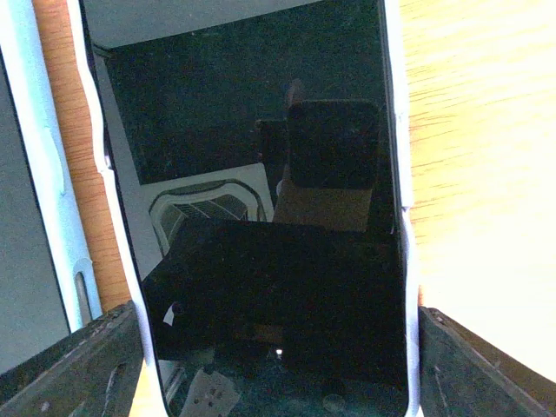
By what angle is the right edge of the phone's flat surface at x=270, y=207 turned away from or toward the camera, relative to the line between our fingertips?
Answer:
4° toward the camera
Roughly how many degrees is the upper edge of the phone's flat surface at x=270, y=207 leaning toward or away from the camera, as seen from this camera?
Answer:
7° toward the camera
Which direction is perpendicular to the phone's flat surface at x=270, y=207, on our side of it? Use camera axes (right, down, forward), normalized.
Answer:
(-0.08, 0.13, -0.99)
